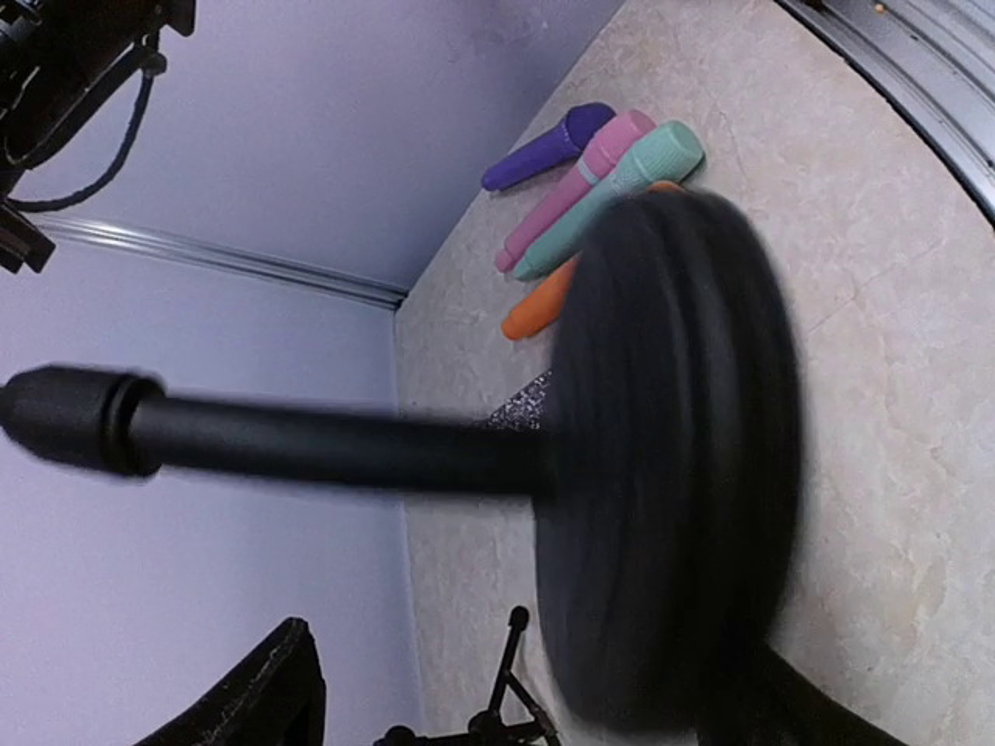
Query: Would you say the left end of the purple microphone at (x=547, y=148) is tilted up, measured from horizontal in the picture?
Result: Nope.
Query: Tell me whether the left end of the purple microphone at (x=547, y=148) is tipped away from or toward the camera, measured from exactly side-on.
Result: Away from the camera.
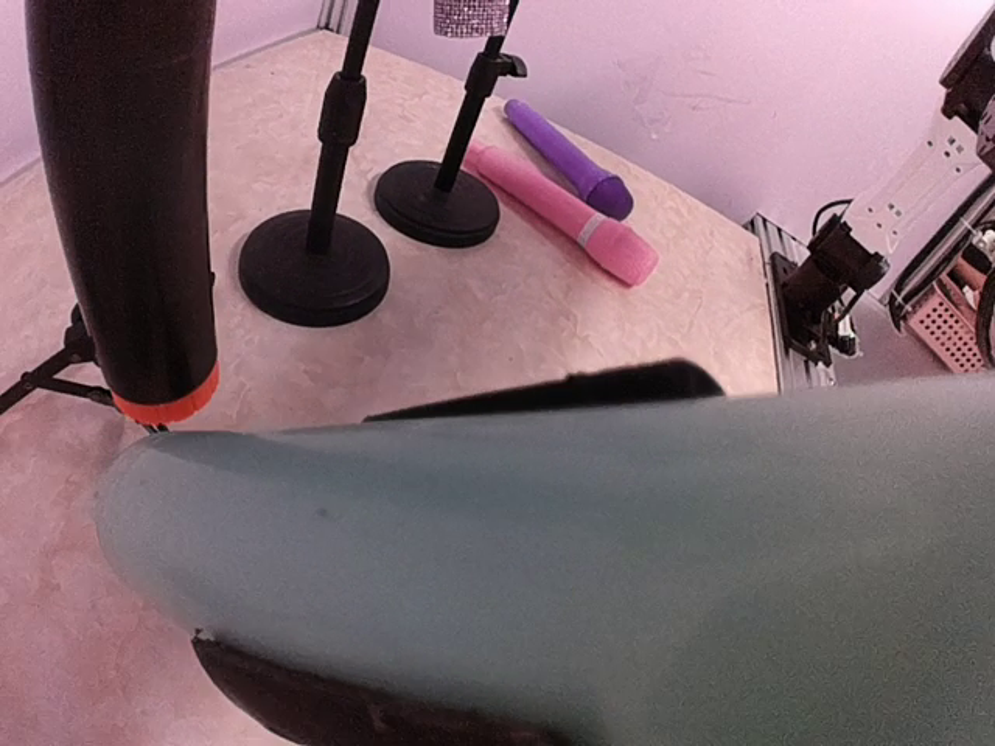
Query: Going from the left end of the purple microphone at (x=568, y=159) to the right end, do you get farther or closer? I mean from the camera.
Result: Closer.
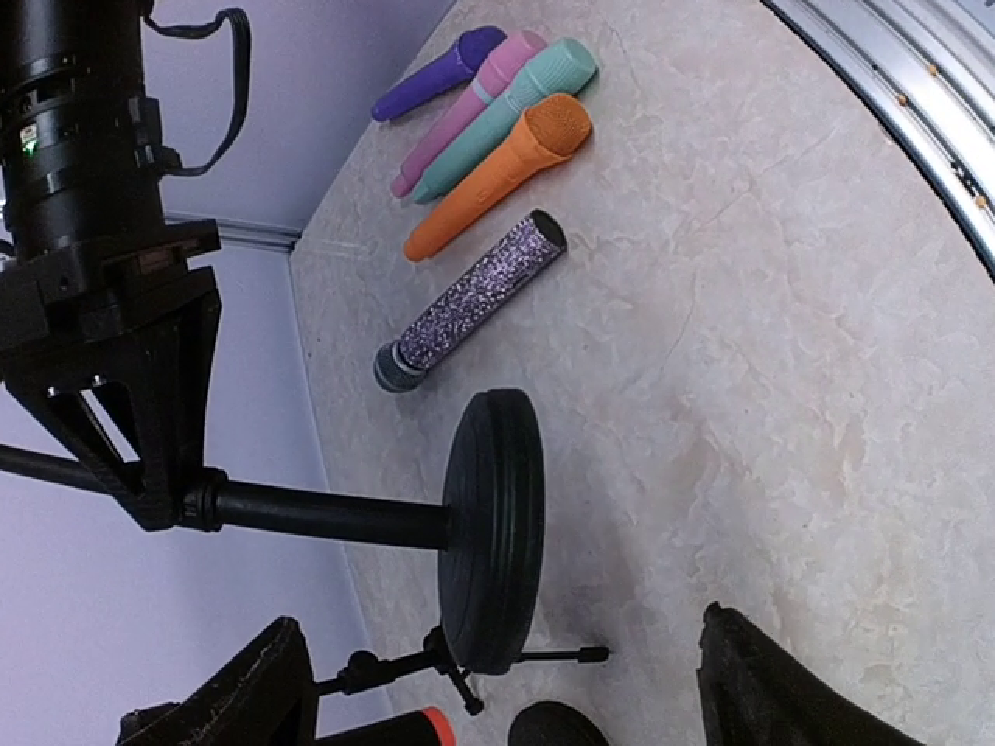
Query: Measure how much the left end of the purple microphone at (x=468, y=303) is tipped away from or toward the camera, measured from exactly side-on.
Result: 37 deg away from the camera.
